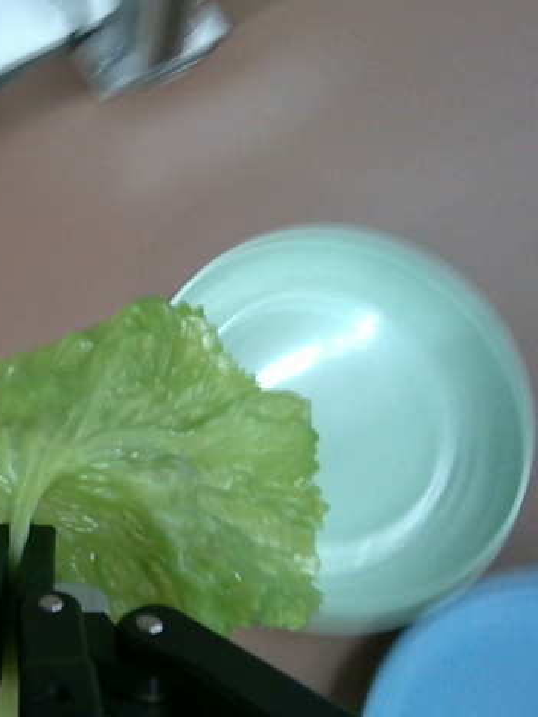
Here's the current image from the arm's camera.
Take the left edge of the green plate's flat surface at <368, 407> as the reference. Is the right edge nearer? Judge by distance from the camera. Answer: nope
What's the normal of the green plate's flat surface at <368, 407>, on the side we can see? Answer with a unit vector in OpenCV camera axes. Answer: x=0.25, y=-0.17, z=-0.95
